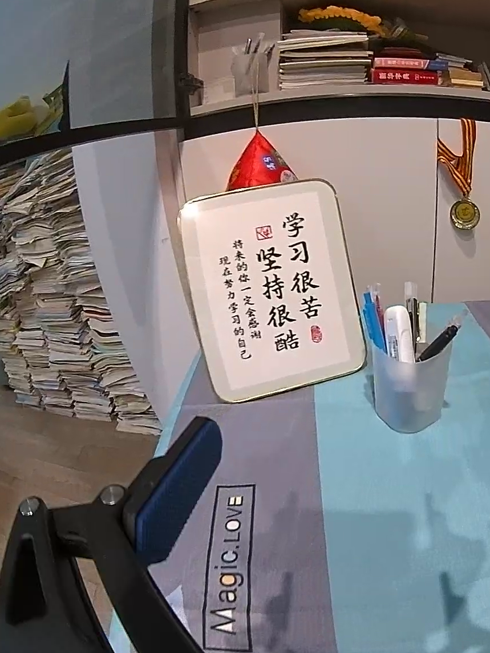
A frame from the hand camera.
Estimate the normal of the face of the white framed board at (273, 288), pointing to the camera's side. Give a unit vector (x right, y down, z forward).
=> x=-0.01, y=0.07, z=-1.00
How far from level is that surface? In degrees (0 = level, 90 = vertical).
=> 64 degrees.
